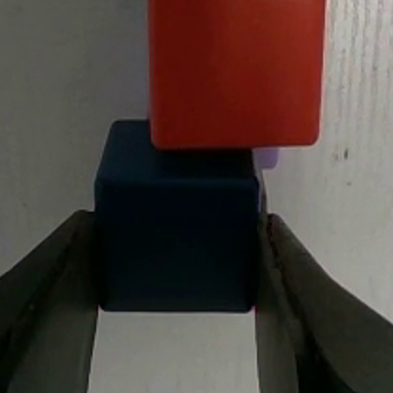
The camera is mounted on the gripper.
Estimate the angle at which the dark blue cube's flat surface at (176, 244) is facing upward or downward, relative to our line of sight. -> down by 27 degrees
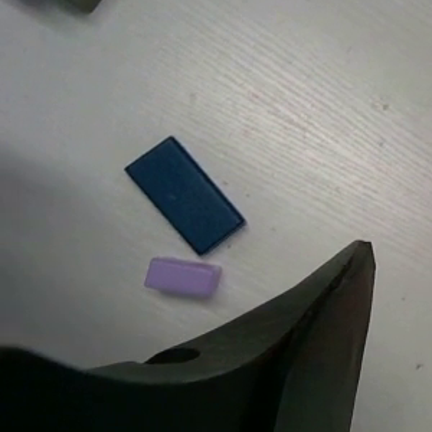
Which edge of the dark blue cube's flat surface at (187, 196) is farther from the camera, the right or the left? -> left
